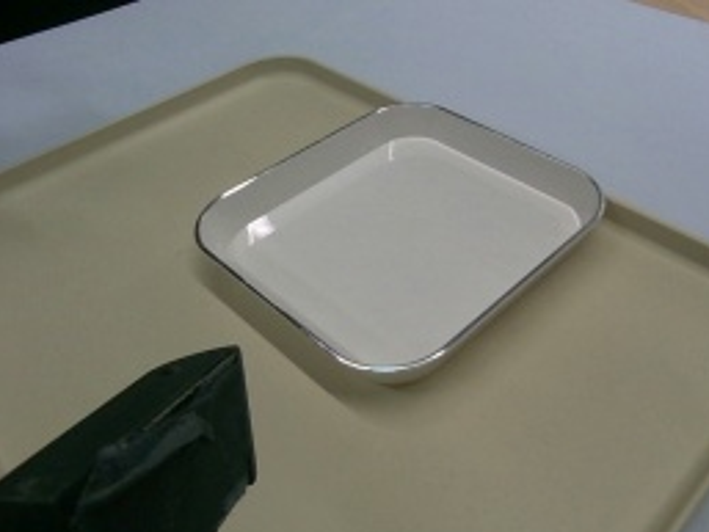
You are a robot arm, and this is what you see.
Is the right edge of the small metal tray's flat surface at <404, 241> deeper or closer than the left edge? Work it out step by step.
Normal (right, down, forward): (-0.22, -0.71, -0.67)
Result: closer
